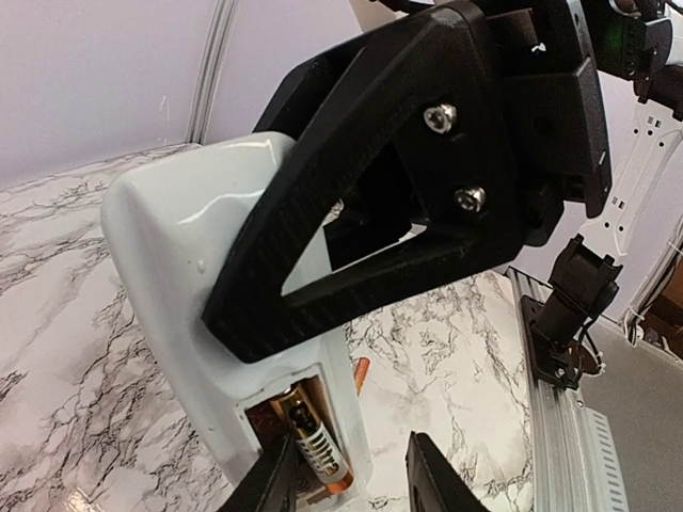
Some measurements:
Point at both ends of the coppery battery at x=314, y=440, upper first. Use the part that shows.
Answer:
x=286, y=389 and x=343, y=490
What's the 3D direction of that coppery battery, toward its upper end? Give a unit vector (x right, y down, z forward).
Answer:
[-0.30, -0.90, -0.31]
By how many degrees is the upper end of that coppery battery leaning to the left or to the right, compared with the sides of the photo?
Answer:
29 degrees to the left
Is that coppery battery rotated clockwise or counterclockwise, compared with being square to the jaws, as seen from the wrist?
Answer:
counterclockwise
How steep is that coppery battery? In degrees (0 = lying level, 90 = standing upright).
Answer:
54 degrees
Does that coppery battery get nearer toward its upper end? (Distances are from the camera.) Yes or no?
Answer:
yes
